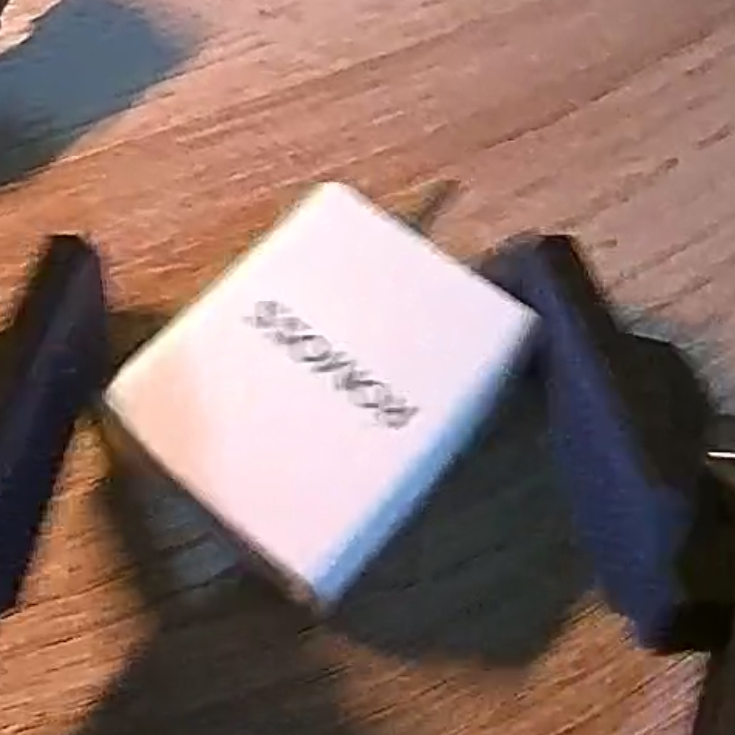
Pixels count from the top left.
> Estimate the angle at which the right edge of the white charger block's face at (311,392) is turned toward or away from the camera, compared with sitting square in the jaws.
0°
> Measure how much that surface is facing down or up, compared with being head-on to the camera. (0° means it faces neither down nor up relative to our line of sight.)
up by 23°
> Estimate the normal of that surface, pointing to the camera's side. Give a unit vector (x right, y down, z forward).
(0.05, -0.41, -0.91)
